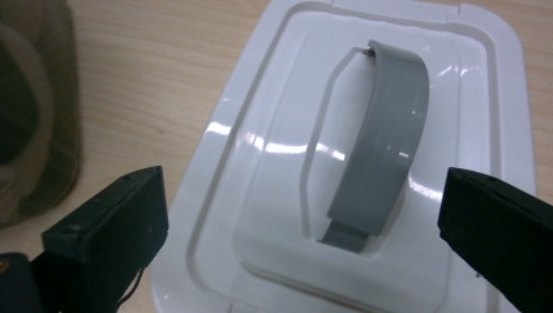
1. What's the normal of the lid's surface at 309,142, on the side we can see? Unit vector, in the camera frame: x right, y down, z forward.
(-0.06, -0.41, -0.91)
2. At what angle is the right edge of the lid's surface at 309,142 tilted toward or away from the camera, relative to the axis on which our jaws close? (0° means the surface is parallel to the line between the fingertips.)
4° toward
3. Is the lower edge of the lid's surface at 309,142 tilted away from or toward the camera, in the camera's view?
Toward
